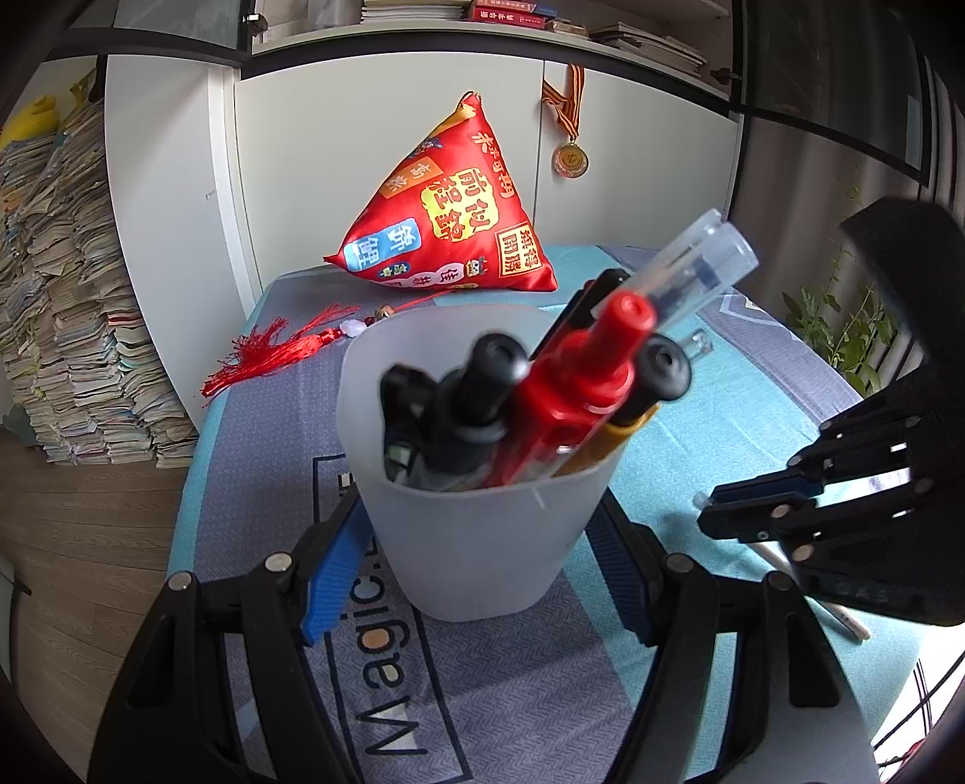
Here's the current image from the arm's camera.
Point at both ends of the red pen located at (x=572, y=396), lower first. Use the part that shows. (x=493, y=492) and (x=646, y=298)
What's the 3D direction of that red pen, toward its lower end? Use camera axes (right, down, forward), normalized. [-0.38, 0.66, 0.65]
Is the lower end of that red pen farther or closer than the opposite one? farther
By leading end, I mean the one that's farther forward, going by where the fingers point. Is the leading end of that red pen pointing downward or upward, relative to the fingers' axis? down
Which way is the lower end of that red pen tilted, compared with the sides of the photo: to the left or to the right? left
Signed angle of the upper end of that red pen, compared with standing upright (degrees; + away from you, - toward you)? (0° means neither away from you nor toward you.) 2
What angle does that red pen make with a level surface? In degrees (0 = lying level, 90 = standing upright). 70°
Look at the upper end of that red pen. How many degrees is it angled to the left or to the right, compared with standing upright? right by 20°
